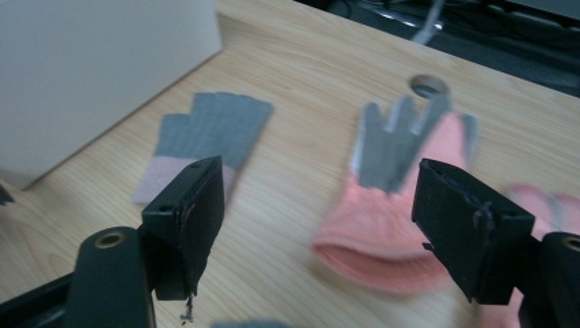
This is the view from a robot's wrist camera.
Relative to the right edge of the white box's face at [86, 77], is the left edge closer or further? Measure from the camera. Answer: Closer
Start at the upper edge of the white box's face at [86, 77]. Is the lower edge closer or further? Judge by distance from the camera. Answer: Further
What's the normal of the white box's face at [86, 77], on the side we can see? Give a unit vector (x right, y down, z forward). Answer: [0.82, 0.48, -0.32]
